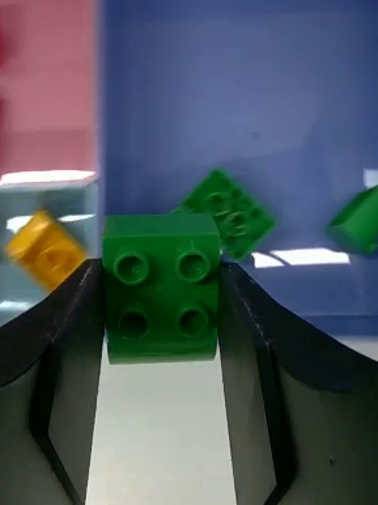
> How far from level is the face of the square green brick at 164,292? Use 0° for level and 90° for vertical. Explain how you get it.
Normal (right, down, forward): (0.09, 0.29, -0.95)
Up: (-0.07, 0.01, -1.00)
Result: 19 degrees.
